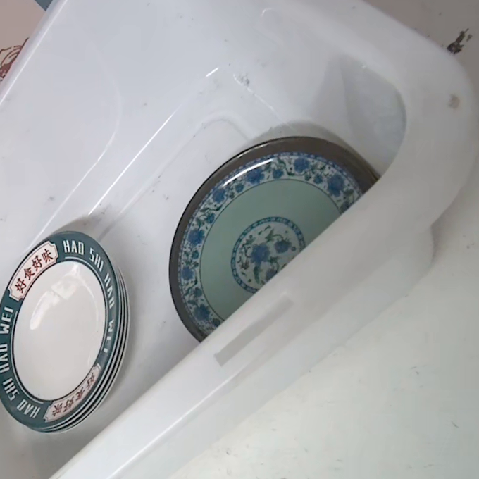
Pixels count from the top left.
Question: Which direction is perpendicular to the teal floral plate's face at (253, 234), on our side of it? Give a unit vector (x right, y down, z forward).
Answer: x=-0.43, y=-0.31, z=-0.85

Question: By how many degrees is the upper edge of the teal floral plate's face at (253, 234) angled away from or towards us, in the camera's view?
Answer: away by 21 degrees

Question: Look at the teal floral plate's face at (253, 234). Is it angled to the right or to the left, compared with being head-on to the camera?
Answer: left

